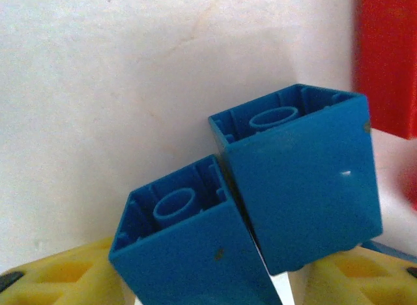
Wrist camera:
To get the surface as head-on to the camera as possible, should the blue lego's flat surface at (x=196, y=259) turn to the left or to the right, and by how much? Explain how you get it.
Normal (right, down, forward): [0.09, 0.32, -0.94]
Result: Turn it to the left by 4 deg.
